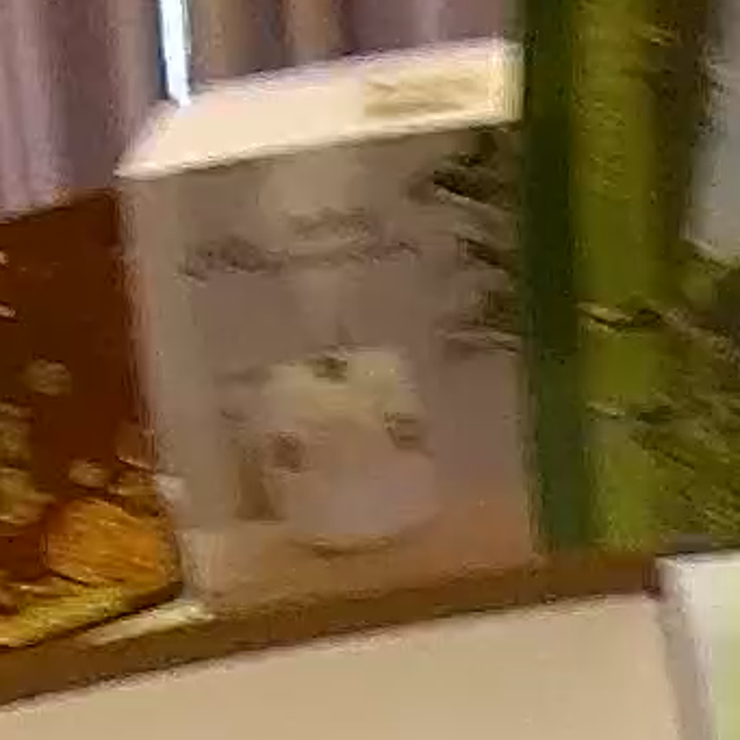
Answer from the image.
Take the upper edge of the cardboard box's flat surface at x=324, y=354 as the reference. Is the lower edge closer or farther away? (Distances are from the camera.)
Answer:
Farther away.
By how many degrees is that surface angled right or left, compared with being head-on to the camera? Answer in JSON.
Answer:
{"direction": "left", "degrees": 8}
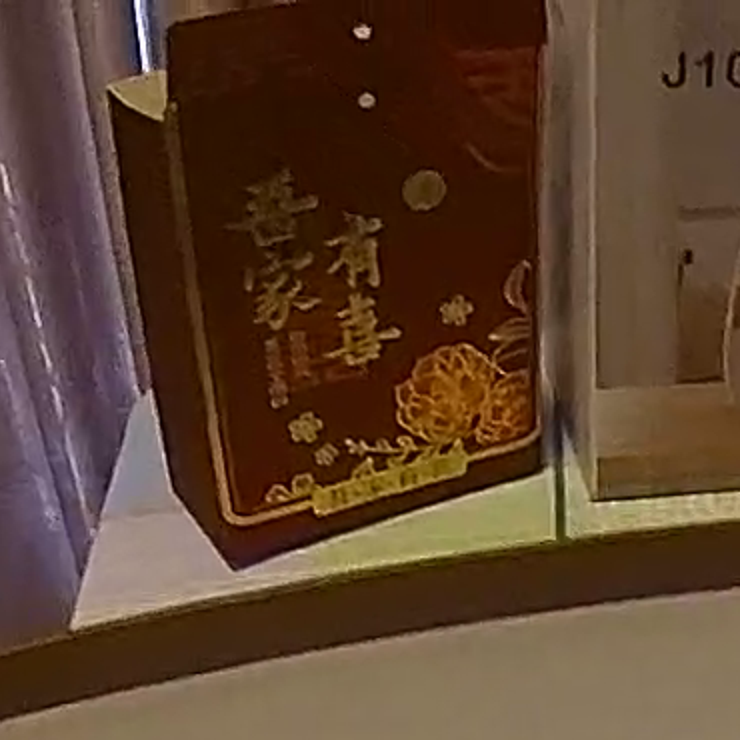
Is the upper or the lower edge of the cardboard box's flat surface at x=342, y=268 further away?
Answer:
The lower edge.
